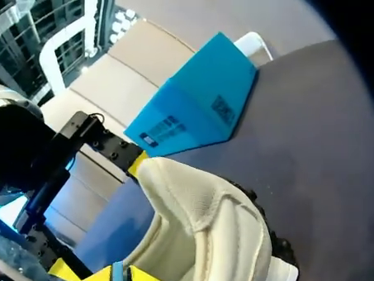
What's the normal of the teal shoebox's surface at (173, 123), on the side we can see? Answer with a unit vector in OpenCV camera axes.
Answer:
[-0.50, 0.71, -0.50]
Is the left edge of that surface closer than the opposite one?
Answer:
No
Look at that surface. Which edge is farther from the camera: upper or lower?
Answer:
The lower edge
